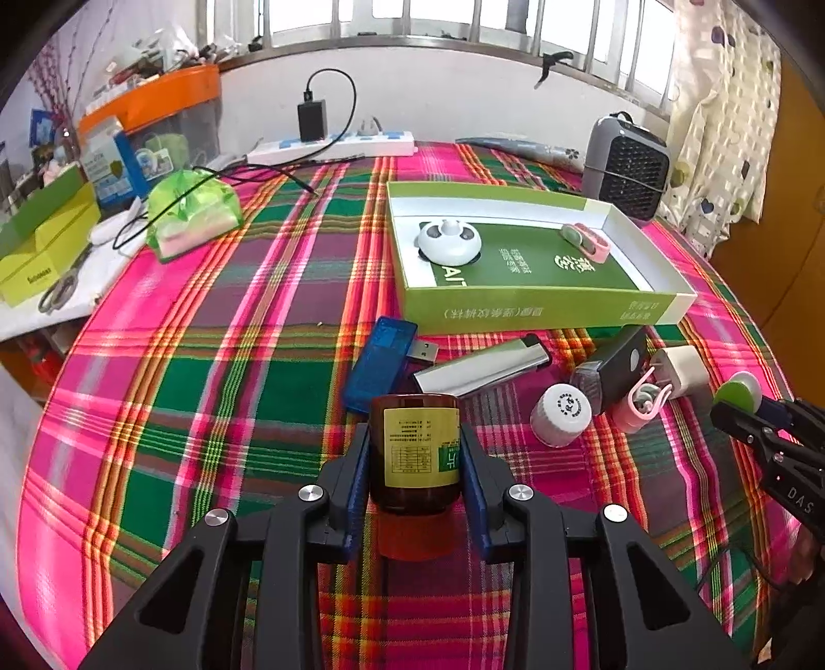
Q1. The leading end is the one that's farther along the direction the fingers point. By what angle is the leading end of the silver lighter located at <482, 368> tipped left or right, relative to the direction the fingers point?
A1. 73° right.

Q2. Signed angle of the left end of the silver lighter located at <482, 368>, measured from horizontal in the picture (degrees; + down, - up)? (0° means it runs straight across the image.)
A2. 18

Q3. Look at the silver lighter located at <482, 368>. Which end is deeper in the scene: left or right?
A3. Right.

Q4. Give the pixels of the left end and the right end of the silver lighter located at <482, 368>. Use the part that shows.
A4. <416, 389> and <548, 347>

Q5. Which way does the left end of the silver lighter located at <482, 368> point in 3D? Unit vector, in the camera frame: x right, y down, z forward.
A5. x=-0.94, y=0.24, z=-0.26

